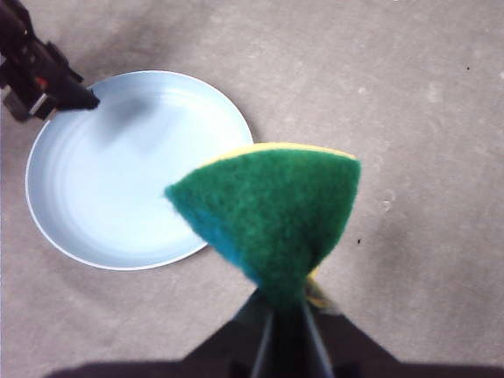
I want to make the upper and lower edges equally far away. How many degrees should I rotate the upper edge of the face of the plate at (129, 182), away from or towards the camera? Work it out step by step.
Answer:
Normal (right, down, forward): [-0.05, -0.40, -0.91]
Result: turn it towards the camera by 26 deg
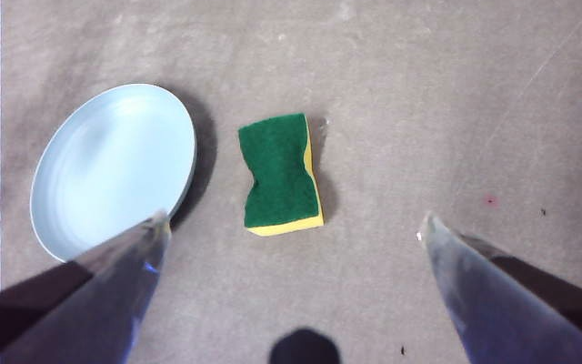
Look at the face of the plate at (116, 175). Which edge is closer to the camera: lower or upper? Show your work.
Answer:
Normal (right, down, forward): [-0.32, -0.30, -0.90]
Result: lower
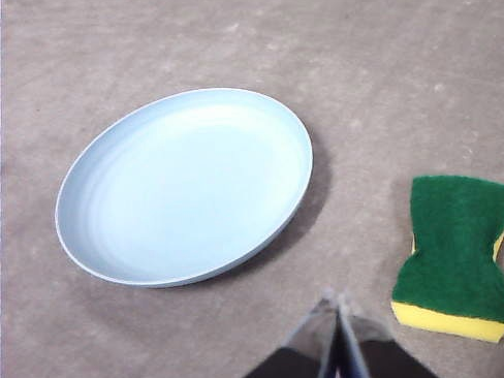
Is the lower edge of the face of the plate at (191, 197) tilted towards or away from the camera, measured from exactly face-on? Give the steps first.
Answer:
Normal (right, down, forward): [-0.26, -0.63, -0.73]
Result: towards
